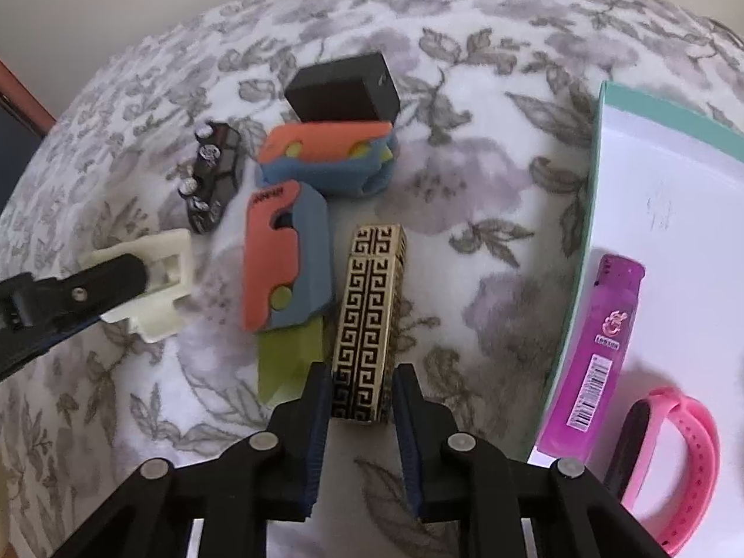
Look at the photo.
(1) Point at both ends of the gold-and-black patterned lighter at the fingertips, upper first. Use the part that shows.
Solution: <380, 222> and <355, 420>
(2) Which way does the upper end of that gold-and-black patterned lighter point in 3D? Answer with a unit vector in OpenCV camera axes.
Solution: [0.11, -0.93, 0.34]
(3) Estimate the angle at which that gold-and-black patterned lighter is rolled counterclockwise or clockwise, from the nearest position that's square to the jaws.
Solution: Clockwise by 9°.
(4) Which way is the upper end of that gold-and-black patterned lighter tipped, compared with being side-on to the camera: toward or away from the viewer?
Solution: Away from the viewer.
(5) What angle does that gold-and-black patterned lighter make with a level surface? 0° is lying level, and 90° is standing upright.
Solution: 1°.
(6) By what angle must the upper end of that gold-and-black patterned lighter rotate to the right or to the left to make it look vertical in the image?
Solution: Turn it to the left by 7°.
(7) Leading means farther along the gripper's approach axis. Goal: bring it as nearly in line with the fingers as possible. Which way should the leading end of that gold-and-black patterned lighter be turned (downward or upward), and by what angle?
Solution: Turn it downward by 56°.
